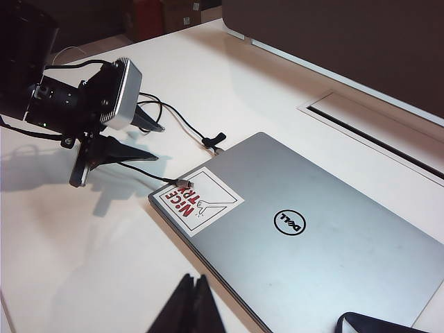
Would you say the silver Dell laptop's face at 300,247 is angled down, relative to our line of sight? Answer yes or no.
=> no
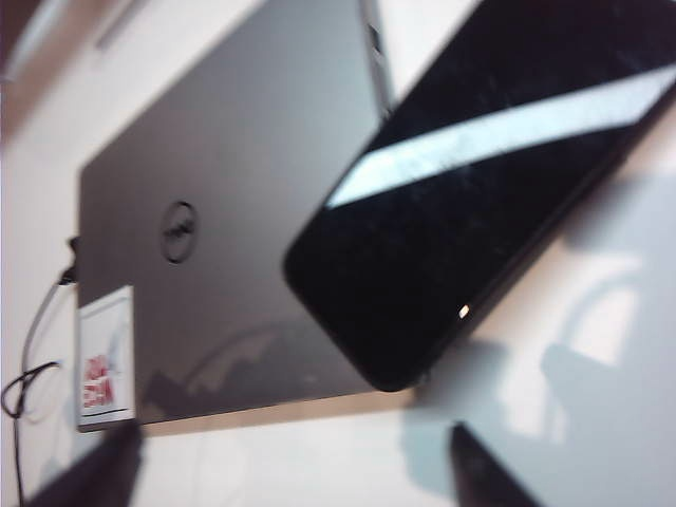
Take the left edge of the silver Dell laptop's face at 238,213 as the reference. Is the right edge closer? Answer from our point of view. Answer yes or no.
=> yes
